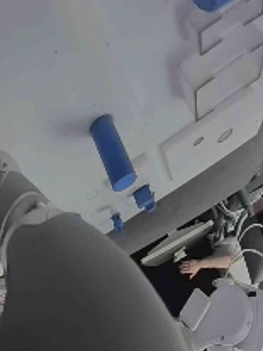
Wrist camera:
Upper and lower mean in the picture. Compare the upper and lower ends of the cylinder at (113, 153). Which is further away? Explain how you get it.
Ends: lower (127, 188); upper (97, 119)
Axis, upper to lower (right, down, forward): [0.42, 0.82, -0.39]
Result: the upper end
